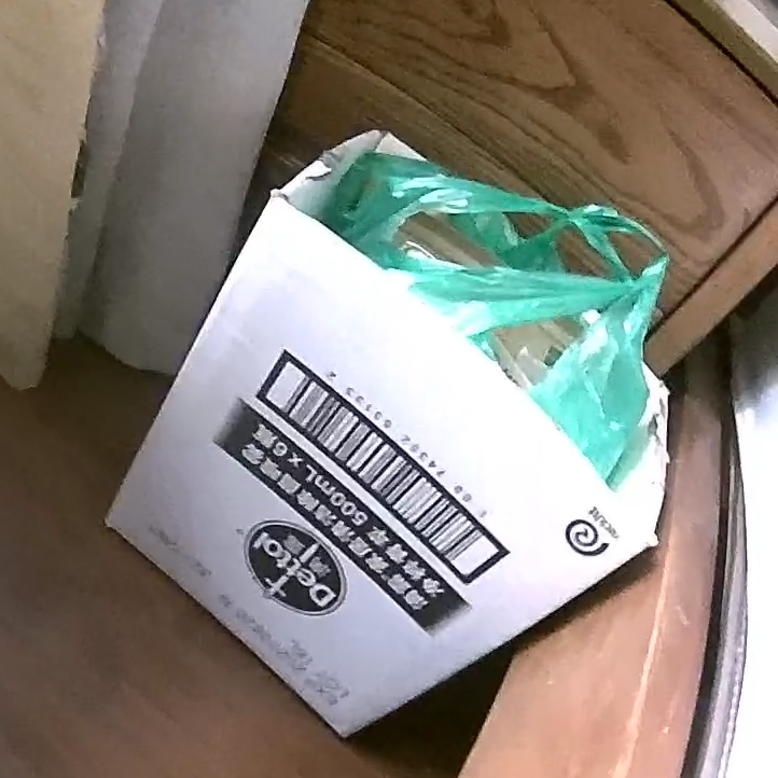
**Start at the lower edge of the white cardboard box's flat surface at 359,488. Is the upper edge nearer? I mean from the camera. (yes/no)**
yes

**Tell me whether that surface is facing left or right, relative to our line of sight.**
left

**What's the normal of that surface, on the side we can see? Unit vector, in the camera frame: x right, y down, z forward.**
[-0.34, 0.43, -0.83]

